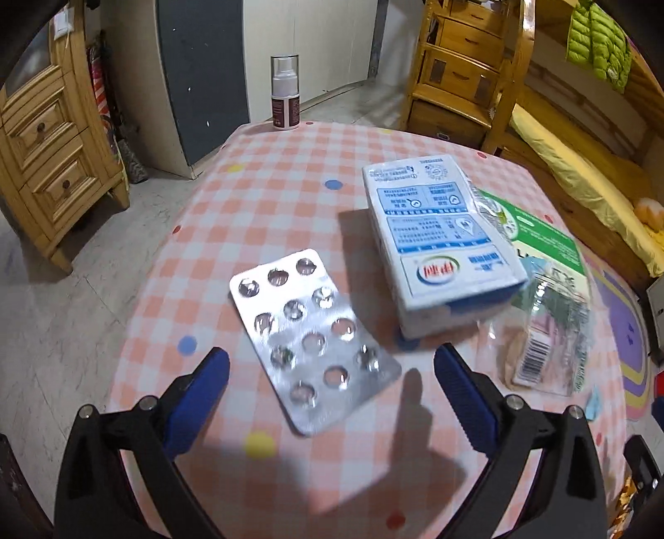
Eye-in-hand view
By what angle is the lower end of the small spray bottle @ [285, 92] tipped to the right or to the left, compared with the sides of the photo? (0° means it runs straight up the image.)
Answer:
Right by 2 degrees.
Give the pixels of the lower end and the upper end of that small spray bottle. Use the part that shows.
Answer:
[286, 129] and [284, 55]
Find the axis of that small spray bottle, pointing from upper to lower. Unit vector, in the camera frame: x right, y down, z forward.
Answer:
(-0.03, 0.69, 0.72)
